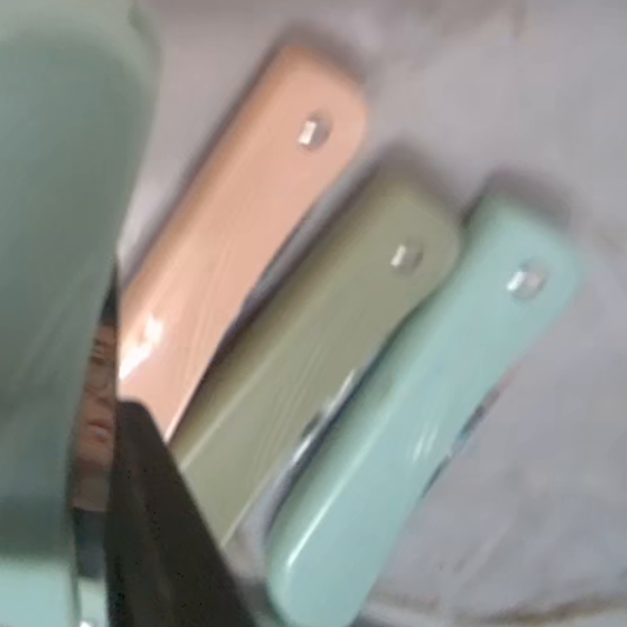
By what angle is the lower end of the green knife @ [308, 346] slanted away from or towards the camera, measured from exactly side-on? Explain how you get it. Ends: lower [183, 499]; upper [430, 196]
Axis, upper to lower (right, down, forward): x=-0.64, y=0.73, z=0.22
Result: 15 degrees away from the camera
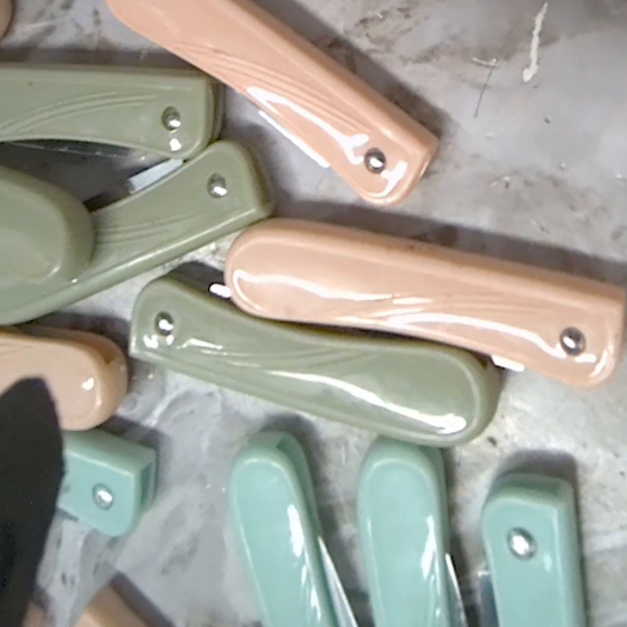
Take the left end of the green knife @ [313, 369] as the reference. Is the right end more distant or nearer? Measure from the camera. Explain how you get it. Ends: right [495, 415]; left [129, 322]
Axis, left to right (right, down, forward): x=0.90, y=0.21, z=-0.39
Result: nearer
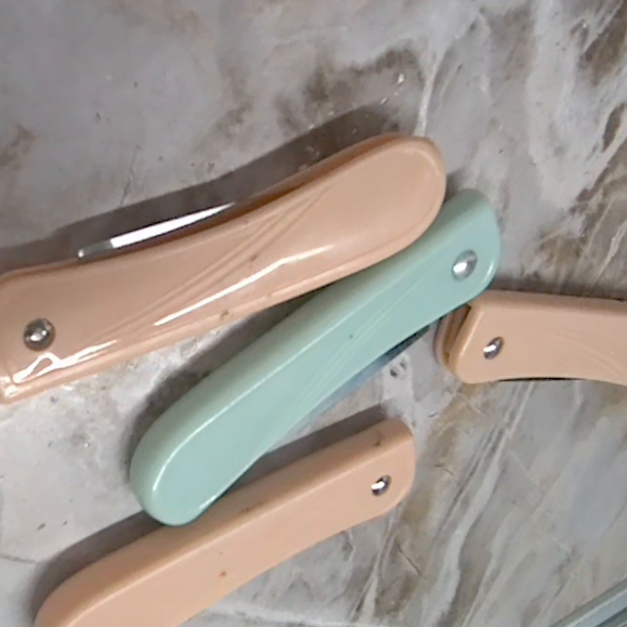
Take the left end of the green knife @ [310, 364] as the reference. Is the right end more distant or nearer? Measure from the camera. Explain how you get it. Ends: right [500, 218]; left [137, 497]
Axis, left to right (right, down, forward): x=0.77, y=-0.56, z=0.29
Result: more distant
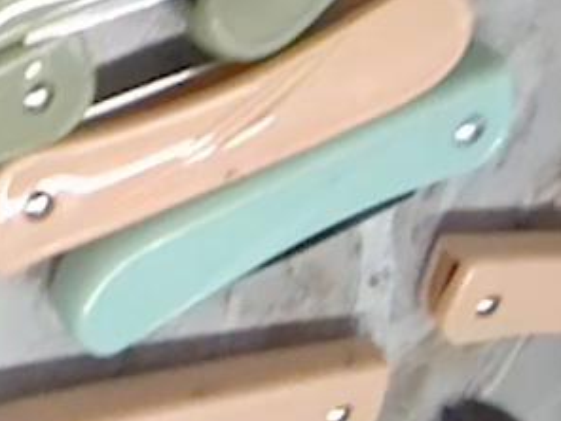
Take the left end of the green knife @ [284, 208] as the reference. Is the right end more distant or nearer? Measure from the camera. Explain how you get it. Ends: right [521, 92]; left [62, 318]
Axis, left to right (right, down, forward): x=0.81, y=-0.42, z=0.40
Result: more distant
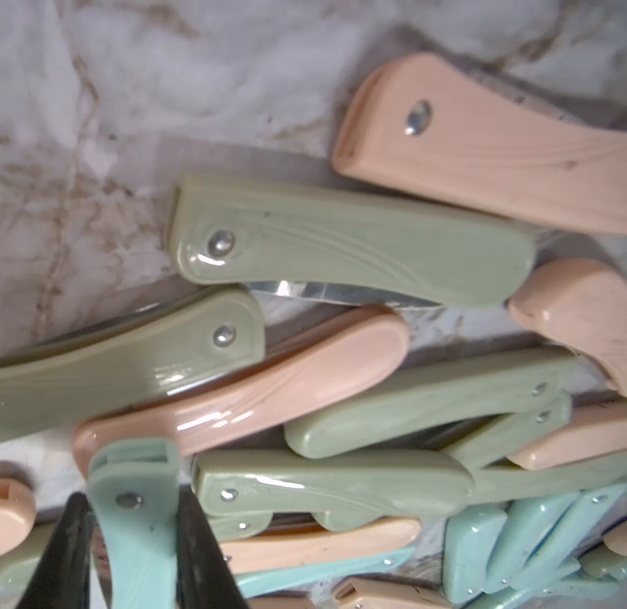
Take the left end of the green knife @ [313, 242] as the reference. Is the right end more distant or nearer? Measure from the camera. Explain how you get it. Ends: right [529, 272]; left [168, 222]
Axis, left to right (right, down, forward): x=0.77, y=0.08, z=0.64
Result: more distant
